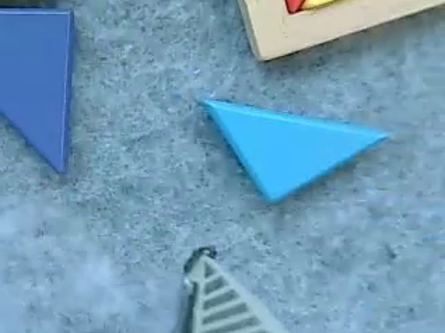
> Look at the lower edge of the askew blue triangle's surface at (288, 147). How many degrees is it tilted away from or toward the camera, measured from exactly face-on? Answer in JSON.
{"direction": "away", "degrees": 9}
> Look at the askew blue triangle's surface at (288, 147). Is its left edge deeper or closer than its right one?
Closer.
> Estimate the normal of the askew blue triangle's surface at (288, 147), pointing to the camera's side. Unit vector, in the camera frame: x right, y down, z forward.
x=0.14, y=0.18, z=-0.97
